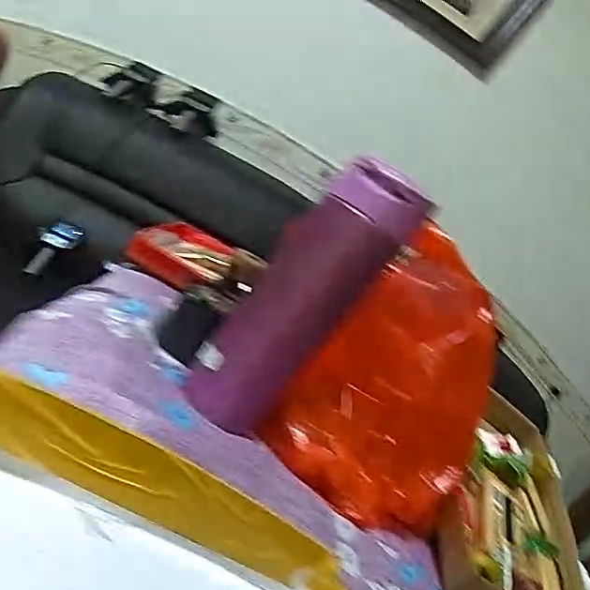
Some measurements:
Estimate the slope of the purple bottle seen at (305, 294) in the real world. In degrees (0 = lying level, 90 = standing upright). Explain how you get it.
Ends: upper (397, 170); lower (211, 423)
Axis, lower to upper (right, down, forward): [0.58, -0.81, -0.04]
Up: [0.62, -0.76, -0.17]
Result: 82°.
